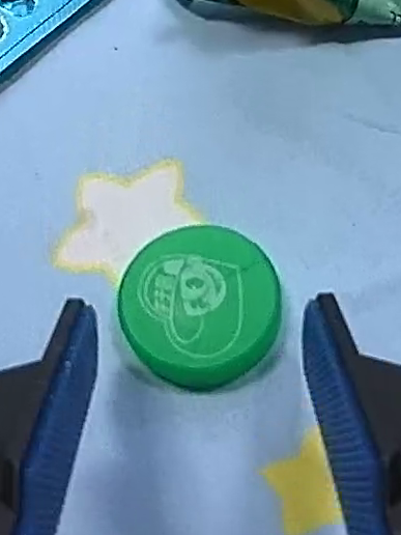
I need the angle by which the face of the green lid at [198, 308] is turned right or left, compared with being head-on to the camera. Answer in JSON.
{"direction": "left", "degrees": 5}

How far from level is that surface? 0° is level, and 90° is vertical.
5 degrees

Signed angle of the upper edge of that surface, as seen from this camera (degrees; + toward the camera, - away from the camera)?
-15

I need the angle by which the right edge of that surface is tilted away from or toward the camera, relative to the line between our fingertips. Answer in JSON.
{"direction": "toward", "degrees": 5}

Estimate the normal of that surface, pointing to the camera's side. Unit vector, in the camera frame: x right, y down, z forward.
[-0.09, -0.32, -0.94]

